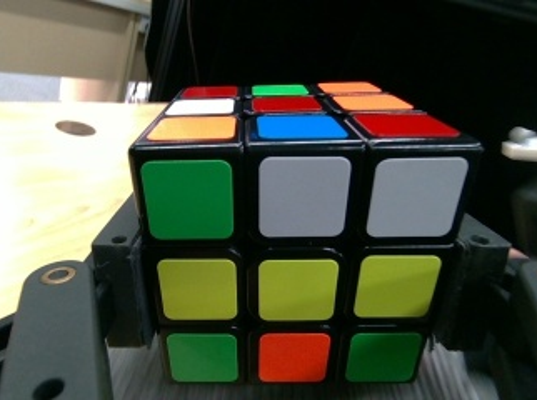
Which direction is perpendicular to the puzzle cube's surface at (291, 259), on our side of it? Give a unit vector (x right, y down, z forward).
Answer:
(0.04, 0.41, -0.91)
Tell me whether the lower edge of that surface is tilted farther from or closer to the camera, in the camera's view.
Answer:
farther from the camera
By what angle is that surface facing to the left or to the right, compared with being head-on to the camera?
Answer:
6° to the right
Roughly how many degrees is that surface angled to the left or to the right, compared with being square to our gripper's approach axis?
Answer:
1° to the left
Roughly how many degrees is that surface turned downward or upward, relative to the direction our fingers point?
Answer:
6° downward
